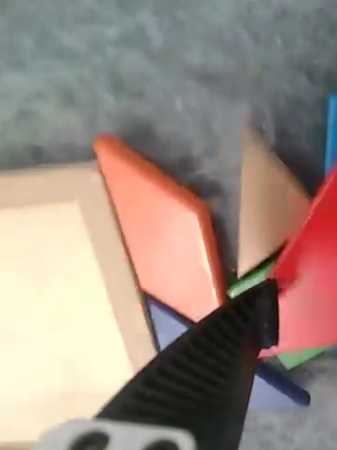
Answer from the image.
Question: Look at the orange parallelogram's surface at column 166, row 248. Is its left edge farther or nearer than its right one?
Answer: Farther

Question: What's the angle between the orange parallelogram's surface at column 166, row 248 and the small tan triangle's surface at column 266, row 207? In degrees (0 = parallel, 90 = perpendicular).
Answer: 8 degrees

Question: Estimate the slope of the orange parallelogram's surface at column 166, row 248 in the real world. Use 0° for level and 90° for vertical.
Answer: 3 degrees

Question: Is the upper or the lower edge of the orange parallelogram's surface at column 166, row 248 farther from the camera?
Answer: Lower

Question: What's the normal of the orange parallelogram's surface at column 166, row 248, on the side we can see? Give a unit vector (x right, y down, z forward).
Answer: [-0.38, 0.43, -0.82]

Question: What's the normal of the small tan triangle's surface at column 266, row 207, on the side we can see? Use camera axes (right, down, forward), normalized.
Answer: [-0.48, 0.34, -0.81]

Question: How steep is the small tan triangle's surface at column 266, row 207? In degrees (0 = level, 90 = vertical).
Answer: 8 degrees

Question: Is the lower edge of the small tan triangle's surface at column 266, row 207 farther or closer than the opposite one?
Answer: Farther

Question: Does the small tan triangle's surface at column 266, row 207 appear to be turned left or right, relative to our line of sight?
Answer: Left

